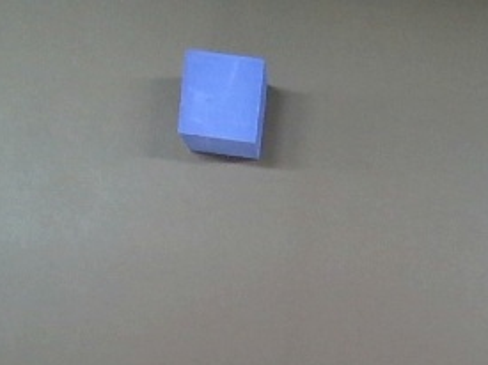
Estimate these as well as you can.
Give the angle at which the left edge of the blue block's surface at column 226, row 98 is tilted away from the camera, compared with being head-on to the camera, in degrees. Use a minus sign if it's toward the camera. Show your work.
Normal (right, down, forward): [-0.02, -0.04, -1.00]
Result: 3
